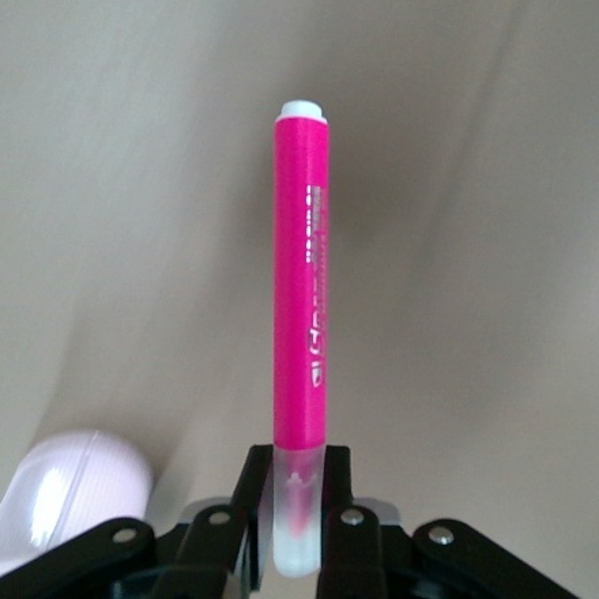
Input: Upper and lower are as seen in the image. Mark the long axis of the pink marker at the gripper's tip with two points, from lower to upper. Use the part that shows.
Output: 298,576 and 299,101
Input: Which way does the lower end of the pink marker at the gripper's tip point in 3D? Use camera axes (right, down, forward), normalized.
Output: [0.00, 0.99, 0.11]
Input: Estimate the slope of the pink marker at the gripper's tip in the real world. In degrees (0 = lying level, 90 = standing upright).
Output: 16°
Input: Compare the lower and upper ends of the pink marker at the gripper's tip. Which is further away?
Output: lower
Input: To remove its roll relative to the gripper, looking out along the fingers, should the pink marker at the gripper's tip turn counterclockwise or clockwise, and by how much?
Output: turn it 1° CCW
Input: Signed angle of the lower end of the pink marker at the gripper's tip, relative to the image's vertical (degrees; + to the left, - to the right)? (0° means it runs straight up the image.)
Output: 0
